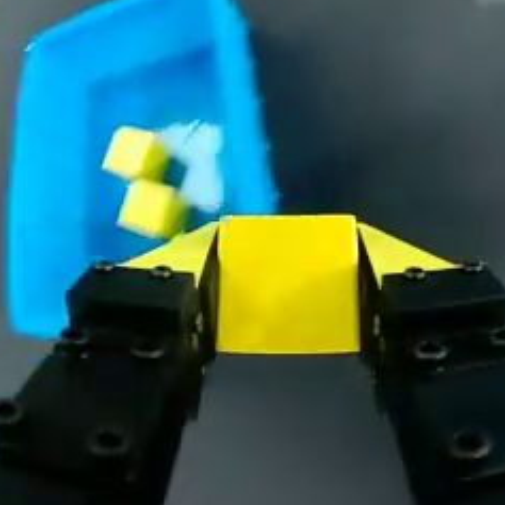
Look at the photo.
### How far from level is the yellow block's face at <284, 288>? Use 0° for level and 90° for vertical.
13°

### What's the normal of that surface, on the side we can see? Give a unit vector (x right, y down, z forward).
[-0.11, -0.14, -0.98]

